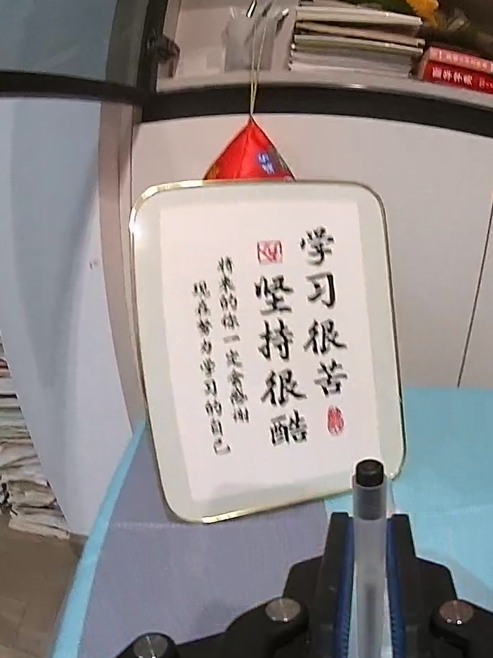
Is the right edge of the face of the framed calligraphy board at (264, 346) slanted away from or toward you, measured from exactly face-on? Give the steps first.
Normal (right, down, forward): x=0.14, y=-0.07, z=-0.99
Result: away from me
